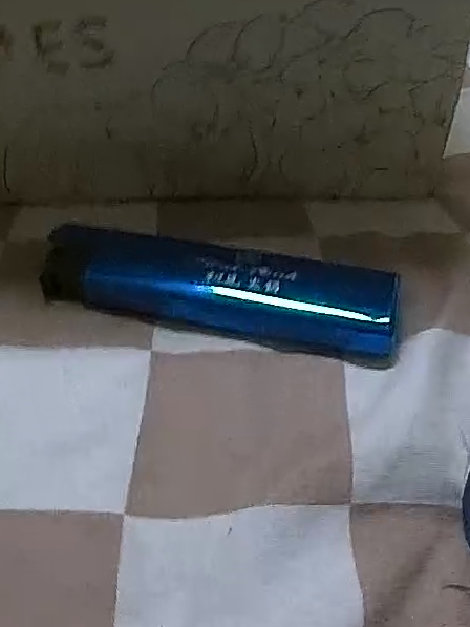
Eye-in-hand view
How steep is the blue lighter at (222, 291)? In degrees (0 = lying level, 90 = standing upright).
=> 1°.
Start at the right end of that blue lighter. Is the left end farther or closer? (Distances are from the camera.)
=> Farther.
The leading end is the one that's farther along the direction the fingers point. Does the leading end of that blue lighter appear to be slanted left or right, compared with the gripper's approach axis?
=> Left.
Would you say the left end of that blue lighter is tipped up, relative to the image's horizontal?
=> Yes.
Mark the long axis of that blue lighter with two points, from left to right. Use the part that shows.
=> (43, 260) and (400, 322)
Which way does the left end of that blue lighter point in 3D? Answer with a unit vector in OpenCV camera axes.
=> [-0.97, -0.17, 0.17]
